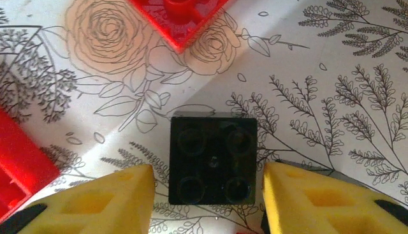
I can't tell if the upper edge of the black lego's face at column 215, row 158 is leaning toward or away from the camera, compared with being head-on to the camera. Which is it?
Toward the camera
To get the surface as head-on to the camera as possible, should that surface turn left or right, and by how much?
Turn it left by 7°
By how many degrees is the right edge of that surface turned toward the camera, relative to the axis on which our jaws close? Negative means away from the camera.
-4
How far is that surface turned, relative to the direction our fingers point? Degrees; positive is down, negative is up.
-26
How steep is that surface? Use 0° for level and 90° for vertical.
0°
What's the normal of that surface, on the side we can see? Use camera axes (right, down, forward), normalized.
[0.06, 0.13, -0.99]
